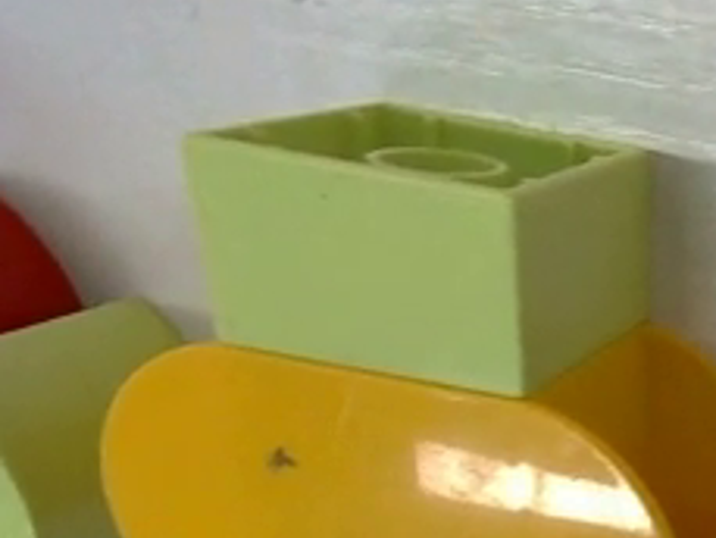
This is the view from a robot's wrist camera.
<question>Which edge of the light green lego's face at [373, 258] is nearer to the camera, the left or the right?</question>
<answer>The right edge</answer>
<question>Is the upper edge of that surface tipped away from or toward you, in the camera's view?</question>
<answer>Toward me</answer>
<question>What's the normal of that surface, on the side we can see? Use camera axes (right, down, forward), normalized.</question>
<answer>[-0.54, 0.22, -0.81]</answer>
